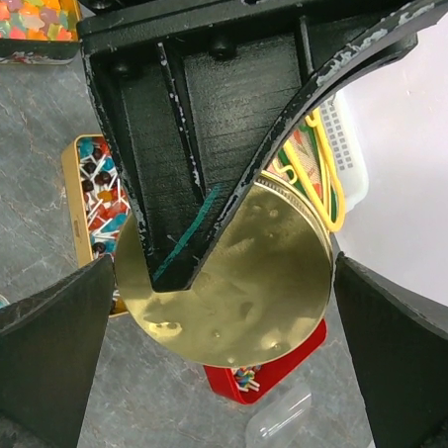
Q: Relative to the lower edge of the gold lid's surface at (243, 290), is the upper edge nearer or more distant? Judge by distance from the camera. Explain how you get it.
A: Normal (right, down, forward): (-0.13, 0.39, -0.91)
Result: nearer
